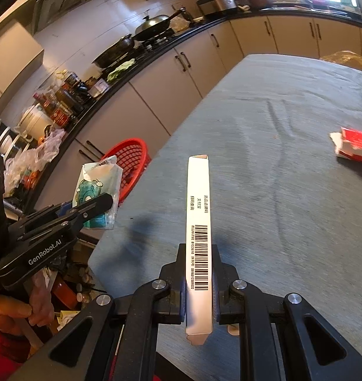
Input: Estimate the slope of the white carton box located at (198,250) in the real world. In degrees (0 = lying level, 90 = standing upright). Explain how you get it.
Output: Ends: upper (198,155); lower (198,345)
Axis, lower to upper (right, down, forward): x=0.04, y=-0.90, z=0.44
Up: x=-0.45, y=-0.48, z=-0.75
Result: 5°
